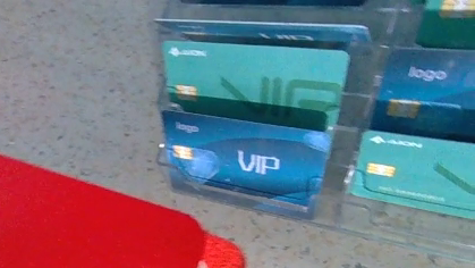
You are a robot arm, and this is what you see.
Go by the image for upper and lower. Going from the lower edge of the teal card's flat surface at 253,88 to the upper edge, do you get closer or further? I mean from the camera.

closer

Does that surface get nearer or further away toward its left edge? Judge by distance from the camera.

further away

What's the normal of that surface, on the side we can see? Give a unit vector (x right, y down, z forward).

(-0.35, 0.56, -0.75)

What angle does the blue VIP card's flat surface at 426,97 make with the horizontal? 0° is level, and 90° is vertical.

67 deg

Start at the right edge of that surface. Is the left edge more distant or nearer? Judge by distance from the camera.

more distant

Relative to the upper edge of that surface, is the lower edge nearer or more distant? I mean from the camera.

more distant

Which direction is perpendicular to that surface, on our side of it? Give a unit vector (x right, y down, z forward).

(-0.34, 0.64, -0.69)

